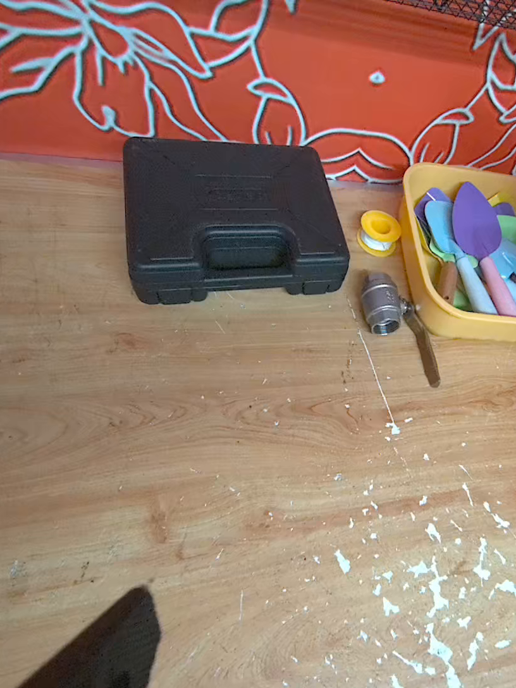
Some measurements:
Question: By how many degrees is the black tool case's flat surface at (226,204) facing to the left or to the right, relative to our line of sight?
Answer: 3 deg to the right

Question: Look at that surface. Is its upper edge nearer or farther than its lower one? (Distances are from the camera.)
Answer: farther

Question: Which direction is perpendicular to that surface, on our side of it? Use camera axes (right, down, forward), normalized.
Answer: [0.06, -0.53, -0.85]

